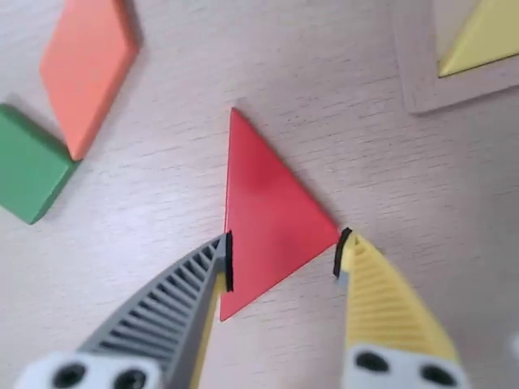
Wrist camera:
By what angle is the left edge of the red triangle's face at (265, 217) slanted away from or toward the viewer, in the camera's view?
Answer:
away by 1°
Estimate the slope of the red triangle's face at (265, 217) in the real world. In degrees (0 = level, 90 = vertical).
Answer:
2°
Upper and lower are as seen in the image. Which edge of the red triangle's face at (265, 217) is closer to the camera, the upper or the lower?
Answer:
upper
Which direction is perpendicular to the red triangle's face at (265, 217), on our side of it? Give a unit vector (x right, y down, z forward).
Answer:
(-0.03, 0.34, -0.94)
